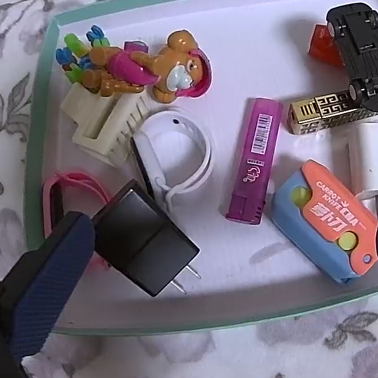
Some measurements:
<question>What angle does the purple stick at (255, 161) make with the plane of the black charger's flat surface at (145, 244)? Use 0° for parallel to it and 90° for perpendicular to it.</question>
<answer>13°</answer>
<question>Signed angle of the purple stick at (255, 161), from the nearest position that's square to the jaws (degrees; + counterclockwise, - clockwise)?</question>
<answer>-14</answer>
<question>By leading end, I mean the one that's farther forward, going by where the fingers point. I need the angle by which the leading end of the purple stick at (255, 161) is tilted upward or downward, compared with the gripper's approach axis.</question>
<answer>Up by 49°</answer>
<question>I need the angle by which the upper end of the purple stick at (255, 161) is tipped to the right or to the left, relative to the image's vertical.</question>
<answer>Right by 10°</answer>
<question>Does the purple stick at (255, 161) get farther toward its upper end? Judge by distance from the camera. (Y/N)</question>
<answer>Y</answer>
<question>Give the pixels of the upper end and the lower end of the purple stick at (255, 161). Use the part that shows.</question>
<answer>(265, 98) and (243, 223)</answer>
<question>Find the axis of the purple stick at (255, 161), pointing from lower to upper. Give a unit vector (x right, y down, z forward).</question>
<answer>x=0.22, y=-0.95, z=0.20</answer>
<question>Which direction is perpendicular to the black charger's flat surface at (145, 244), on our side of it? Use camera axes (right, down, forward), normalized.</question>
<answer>x=0.27, y=0.10, z=-0.96</answer>
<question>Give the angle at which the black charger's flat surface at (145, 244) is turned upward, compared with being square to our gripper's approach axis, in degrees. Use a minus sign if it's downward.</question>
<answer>21</answer>
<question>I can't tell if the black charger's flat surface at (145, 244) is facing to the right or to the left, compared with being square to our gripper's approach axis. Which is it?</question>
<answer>Right</answer>
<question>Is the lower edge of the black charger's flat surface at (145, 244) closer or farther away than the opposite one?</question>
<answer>Farther away</answer>
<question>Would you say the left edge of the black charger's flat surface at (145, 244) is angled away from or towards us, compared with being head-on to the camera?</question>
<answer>Towards</answer>
